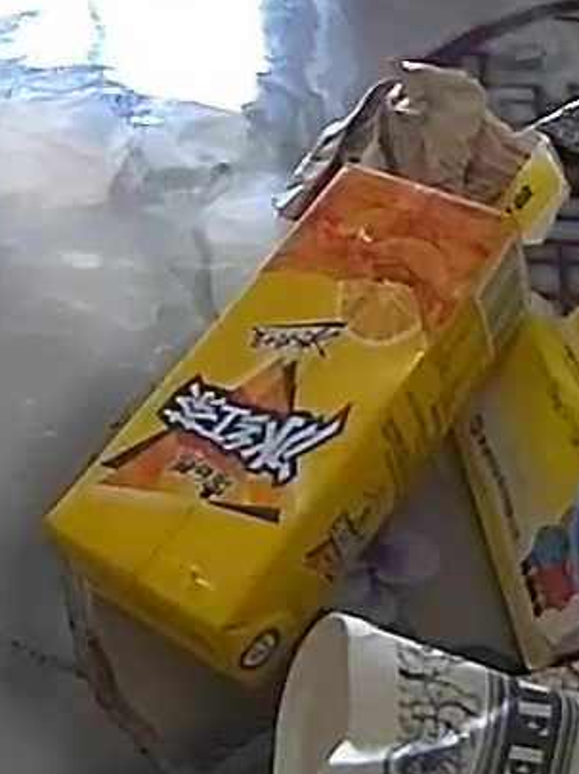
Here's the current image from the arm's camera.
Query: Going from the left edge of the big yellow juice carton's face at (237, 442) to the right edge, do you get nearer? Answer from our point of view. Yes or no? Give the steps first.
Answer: Normal (right, down, forward): x=-0.20, y=-0.59, z=-0.79
Result: yes
